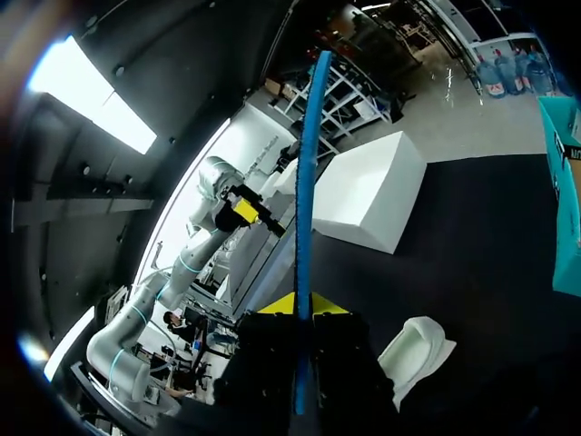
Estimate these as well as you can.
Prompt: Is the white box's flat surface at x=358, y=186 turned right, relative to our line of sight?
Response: No.

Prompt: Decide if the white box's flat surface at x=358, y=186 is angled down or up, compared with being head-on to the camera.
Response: Up.

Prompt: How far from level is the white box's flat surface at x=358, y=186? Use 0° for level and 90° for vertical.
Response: 0°.

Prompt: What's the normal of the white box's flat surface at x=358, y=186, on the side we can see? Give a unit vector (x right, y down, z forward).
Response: [-0.79, -0.54, -0.29]

